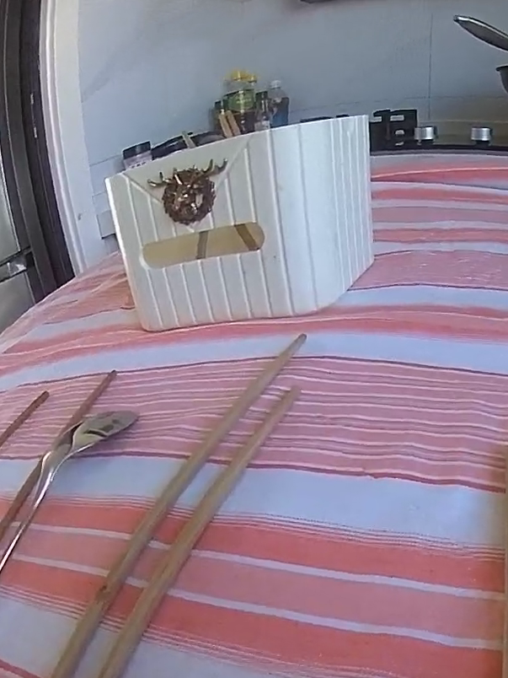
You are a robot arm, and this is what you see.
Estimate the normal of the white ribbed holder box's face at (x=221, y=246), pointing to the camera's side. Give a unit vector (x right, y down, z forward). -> x=-0.43, y=0.45, z=-0.78
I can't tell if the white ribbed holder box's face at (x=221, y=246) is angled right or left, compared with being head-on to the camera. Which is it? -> Left
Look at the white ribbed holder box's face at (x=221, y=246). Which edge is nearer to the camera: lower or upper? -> The upper edge
